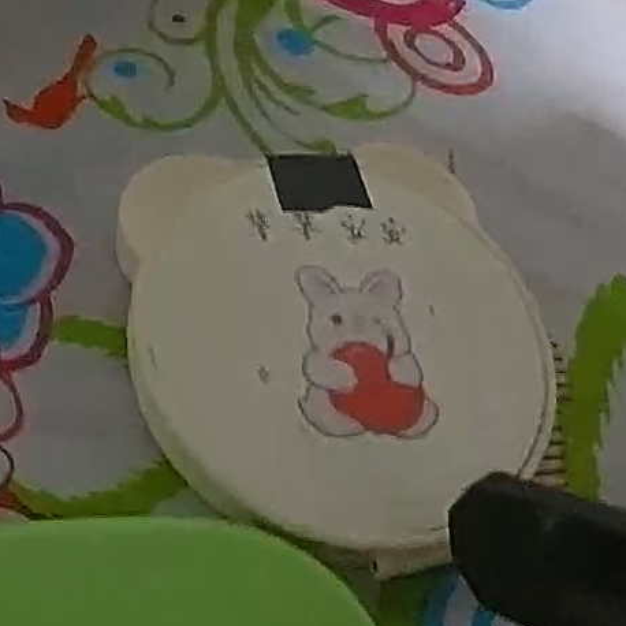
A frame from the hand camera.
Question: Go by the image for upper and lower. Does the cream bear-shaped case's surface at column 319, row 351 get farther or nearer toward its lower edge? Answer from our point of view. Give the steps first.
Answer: Normal (right, down, forward): x=0.27, y=-0.52, z=-0.81
Result: nearer

